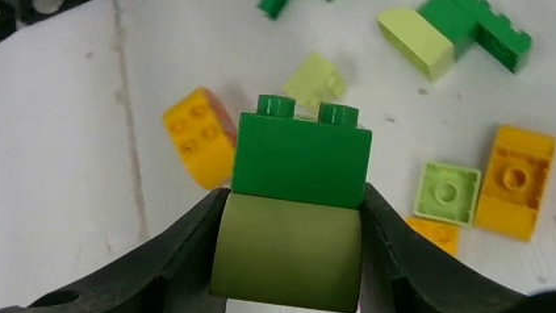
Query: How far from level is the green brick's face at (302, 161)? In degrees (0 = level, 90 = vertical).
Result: 15 degrees.
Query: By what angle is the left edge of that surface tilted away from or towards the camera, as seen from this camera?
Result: Away by 2 degrees.
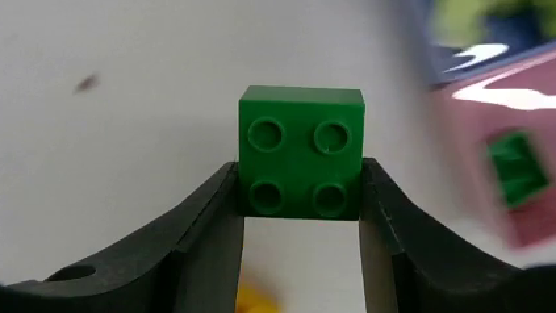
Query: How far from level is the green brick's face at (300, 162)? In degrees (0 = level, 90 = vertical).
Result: 10 degrees.
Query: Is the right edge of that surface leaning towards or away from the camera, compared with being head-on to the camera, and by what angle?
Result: Towards by 3 degrees.
